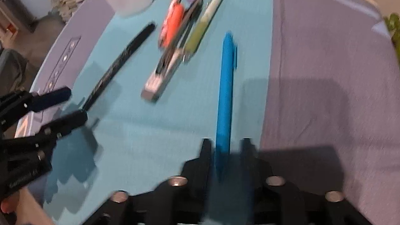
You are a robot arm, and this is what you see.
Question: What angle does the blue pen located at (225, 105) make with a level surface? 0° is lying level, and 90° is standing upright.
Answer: 1°

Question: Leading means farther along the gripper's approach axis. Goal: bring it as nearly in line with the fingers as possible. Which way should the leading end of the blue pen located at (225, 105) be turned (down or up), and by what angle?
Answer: Turn it down by 50°

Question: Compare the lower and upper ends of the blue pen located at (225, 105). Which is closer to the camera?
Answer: Lower

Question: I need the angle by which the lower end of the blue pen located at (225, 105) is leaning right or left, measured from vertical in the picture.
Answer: Left by 4°

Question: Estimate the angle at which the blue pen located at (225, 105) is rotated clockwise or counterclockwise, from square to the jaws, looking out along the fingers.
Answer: Clockwise by 4°

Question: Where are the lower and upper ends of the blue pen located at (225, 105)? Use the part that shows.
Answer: (220, 178) and (230, 32)

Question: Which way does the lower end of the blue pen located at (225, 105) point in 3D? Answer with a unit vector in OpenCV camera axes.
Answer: (-0.11, 0.94, -0.32)

